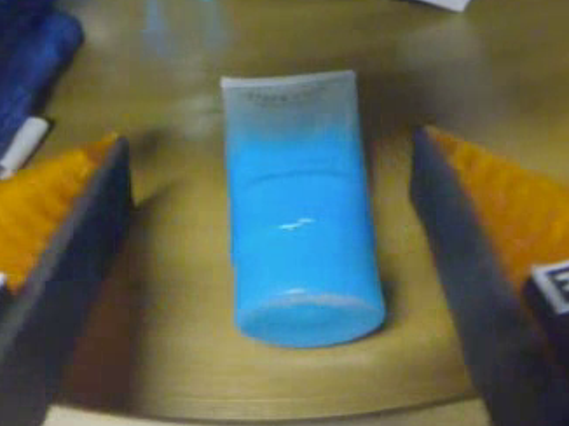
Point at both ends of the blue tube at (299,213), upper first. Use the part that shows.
(283,73) and (316,348)
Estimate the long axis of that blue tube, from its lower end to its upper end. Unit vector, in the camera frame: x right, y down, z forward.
[-0.06, -0.84, 0.54]
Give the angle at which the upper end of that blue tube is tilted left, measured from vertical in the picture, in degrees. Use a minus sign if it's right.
7
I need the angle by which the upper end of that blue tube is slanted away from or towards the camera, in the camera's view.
away by 36 degrees
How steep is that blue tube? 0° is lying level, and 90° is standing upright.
2 degrees
